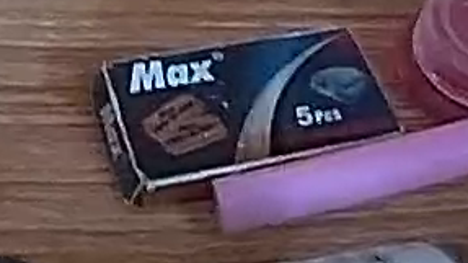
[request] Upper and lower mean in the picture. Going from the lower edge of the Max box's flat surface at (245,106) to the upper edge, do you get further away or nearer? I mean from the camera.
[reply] further away
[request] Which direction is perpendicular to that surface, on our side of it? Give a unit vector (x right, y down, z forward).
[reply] (0.09, -0.61, -0.79)
